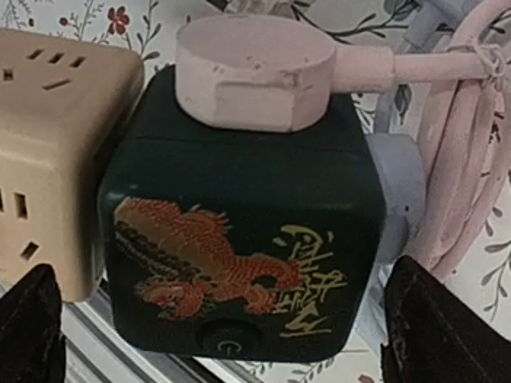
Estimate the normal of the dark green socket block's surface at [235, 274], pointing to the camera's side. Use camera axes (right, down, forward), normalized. x=0.00, y=0.58, z=-0.82
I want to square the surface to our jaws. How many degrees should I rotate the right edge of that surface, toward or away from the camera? Turn it 4° away from the camera.
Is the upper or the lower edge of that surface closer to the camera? Upper.
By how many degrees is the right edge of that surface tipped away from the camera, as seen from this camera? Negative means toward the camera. -3
